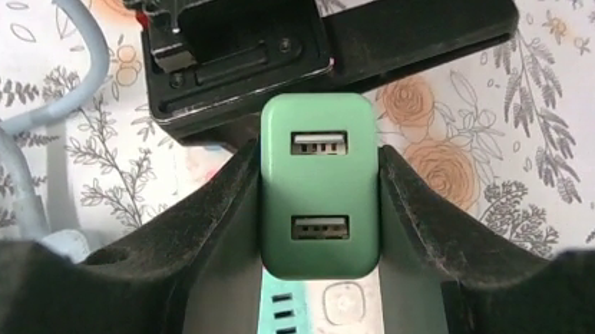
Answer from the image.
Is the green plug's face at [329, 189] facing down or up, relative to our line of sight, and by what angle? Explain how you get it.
Normal (right, down, forward): [-0.02, 0.05, -1.00]
Result: down by 5°

